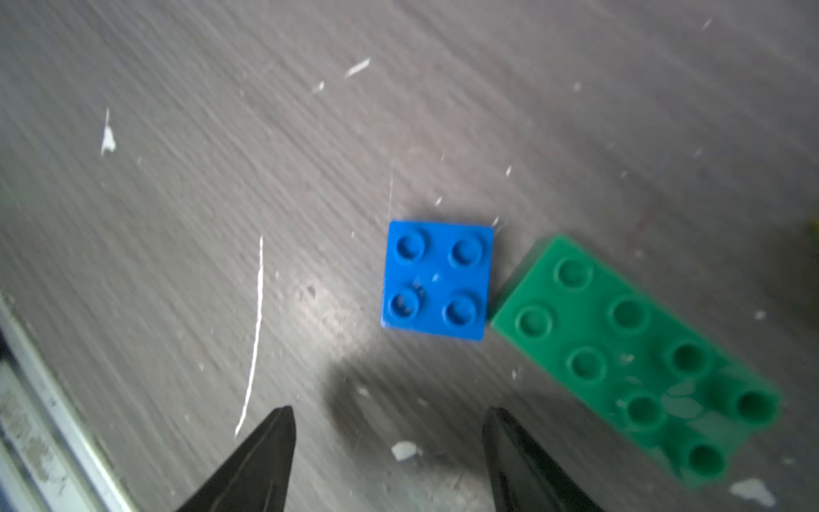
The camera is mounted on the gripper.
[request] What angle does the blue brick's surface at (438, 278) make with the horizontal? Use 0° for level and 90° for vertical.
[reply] 2 deg
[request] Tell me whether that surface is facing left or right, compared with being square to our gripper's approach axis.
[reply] left
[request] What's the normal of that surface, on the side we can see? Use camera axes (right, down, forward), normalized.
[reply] x=-0.13, y=-0.03, z=-0.99
